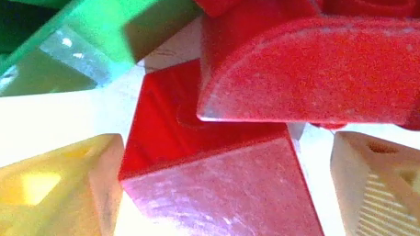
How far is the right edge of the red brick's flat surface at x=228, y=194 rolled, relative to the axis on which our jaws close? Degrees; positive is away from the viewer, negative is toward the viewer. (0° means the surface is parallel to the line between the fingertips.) 2
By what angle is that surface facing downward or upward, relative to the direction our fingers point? Down by 4°.
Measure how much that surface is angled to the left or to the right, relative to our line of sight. Right by 4°.
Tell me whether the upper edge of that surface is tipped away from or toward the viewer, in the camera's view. Toward.
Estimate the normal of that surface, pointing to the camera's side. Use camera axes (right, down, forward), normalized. (0.00, 0.71, -0.70)
